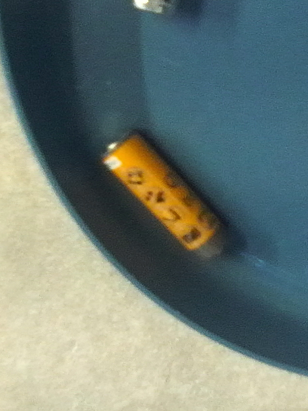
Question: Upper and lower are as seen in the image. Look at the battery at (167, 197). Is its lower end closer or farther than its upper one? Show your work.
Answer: Ends: lower (220, 251); upper (113, 142)
Axis, upper to lower (right, down, forward): x=0.68, y=0.70, z=0.21
Result: farther

